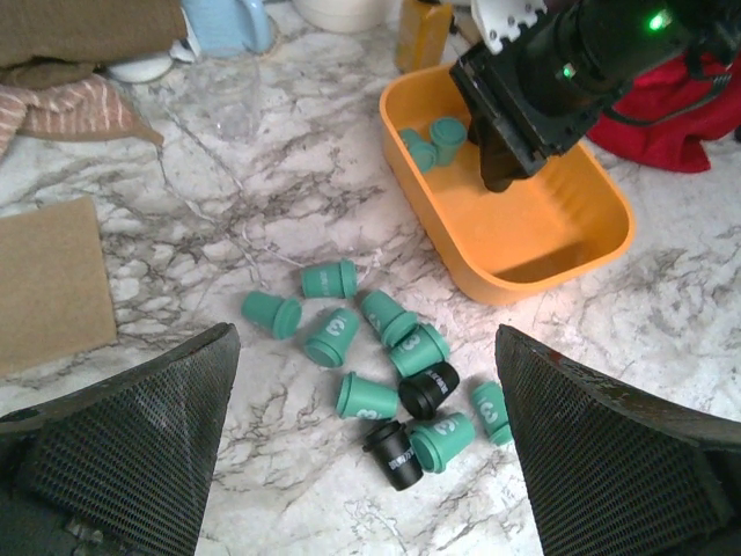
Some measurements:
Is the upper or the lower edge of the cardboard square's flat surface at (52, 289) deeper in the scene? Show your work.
Normal (right, down, forward): x=0.05, y=-0.45, z=-0.89
Result: Upper
